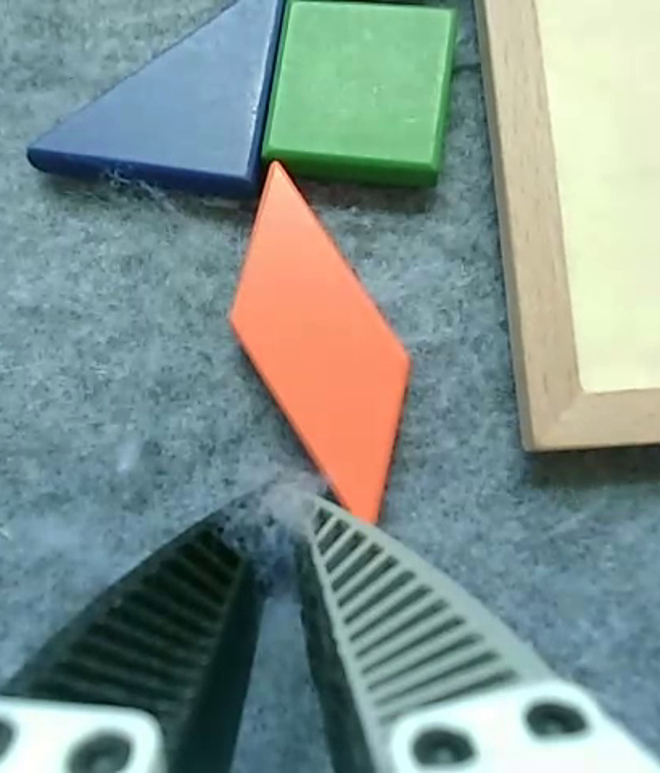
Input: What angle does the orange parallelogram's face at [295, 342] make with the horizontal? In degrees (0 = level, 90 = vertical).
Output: 2°.
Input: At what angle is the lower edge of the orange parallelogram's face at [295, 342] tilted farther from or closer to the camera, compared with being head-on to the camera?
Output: Closer to the camera by 13°.
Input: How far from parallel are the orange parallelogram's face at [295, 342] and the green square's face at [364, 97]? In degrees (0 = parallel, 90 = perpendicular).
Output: 1°.
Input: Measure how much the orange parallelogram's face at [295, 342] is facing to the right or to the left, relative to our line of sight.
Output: To the left by 4°.
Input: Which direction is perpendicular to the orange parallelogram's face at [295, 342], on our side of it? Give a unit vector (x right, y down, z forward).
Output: x=-0.02, y=-0.16, z=-0.99
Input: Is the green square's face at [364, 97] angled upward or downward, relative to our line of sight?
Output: Upward.
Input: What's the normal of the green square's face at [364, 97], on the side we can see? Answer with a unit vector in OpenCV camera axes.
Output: x=-0.03, y=-0.16, z=-0.99
